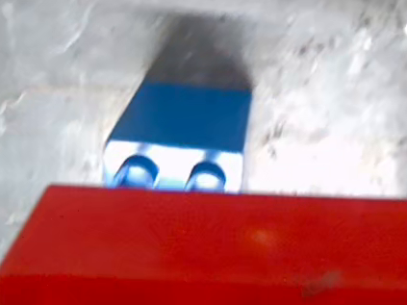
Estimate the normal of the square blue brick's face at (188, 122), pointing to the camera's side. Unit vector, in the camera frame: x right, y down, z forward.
[0.06, -0.90, -0.44]
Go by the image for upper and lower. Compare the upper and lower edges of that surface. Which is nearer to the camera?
Lower.
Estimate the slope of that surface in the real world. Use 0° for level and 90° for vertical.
90°.
